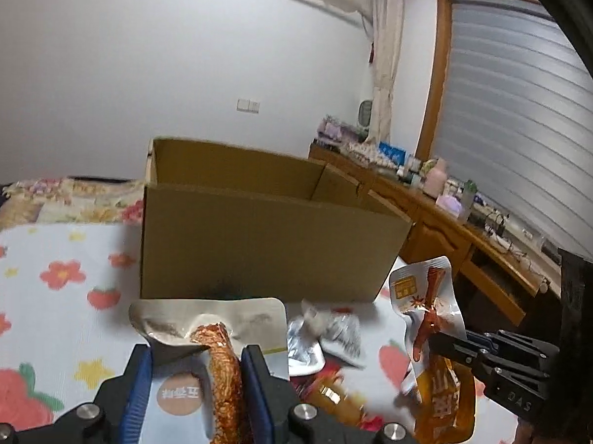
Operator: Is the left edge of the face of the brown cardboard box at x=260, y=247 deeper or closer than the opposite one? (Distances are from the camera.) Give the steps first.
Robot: Normal (right, down, forward): x=0.38, y=0.48, z=-0.79
Result: closer
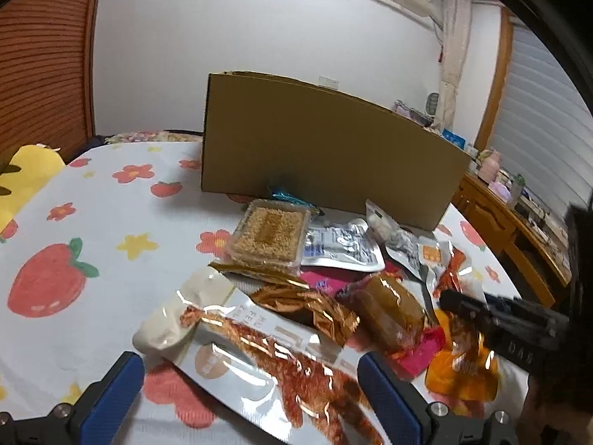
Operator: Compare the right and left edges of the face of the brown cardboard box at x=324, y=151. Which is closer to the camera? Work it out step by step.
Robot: Normal (right, down, forward): x=0.13, y=0.60, z=-0.79
Result: left
